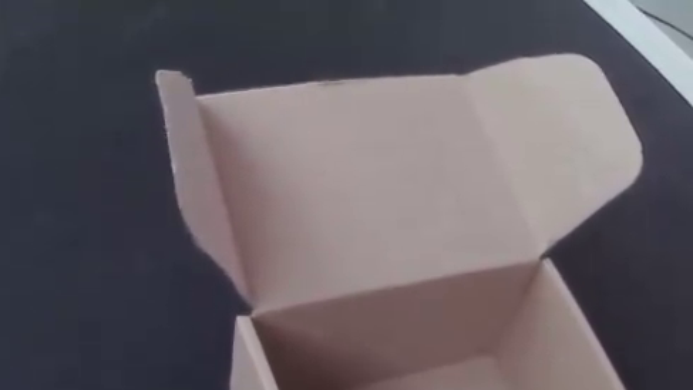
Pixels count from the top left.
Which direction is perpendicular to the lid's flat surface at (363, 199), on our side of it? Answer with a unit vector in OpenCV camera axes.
x=0.27, y=-0.50, z=-0.82
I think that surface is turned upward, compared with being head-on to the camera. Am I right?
yep
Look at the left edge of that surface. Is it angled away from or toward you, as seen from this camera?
toward me
